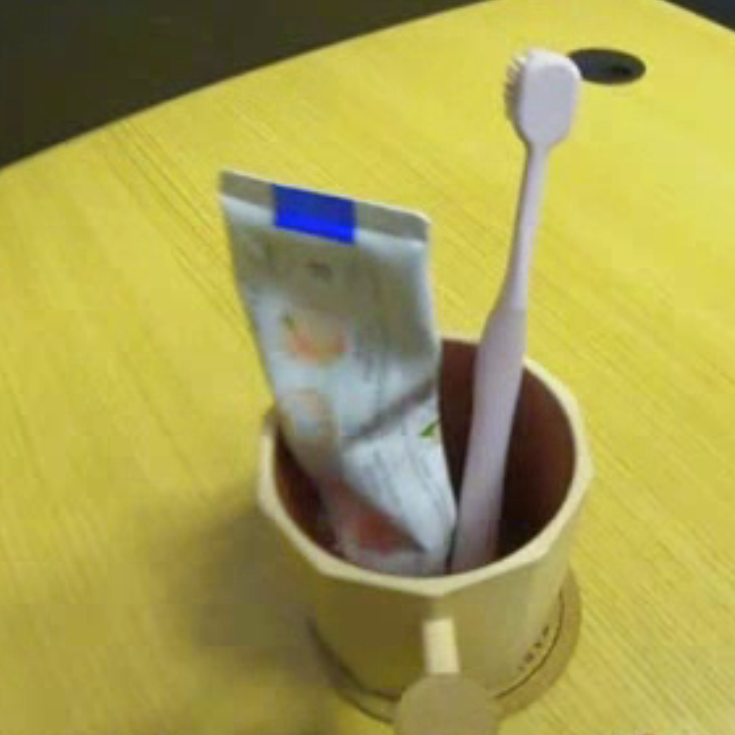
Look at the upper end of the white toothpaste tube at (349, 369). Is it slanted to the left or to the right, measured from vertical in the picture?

to the left

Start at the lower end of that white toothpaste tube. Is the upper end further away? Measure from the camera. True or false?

false

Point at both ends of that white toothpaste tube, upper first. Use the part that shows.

(291, 158) and (410, 579)

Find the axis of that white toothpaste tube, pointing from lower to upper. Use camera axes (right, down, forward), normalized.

x=-0.19, y=-0.81, z=-0.55

